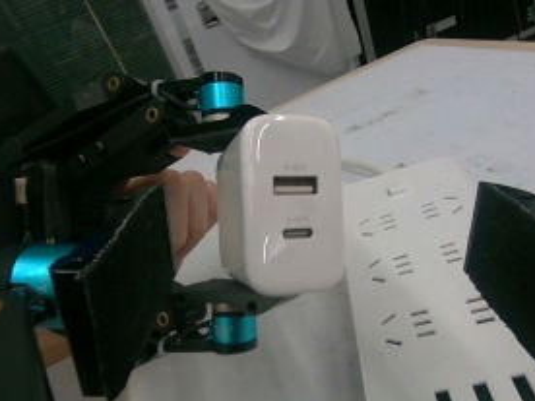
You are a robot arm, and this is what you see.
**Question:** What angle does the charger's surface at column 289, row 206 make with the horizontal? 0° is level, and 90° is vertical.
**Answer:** 64 degrees.

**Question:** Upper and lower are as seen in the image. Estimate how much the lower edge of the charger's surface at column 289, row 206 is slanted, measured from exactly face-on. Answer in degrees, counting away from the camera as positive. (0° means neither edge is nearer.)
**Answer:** -4

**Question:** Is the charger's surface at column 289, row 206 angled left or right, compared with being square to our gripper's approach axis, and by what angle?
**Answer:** 15 degrees right.

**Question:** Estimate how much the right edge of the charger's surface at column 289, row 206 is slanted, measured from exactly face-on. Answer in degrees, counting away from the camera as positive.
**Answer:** 15

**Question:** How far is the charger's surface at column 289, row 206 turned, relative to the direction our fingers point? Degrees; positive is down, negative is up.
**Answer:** -18

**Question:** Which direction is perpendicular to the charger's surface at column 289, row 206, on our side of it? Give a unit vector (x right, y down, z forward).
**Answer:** x=0.20, y=-0.07, z=-0.98

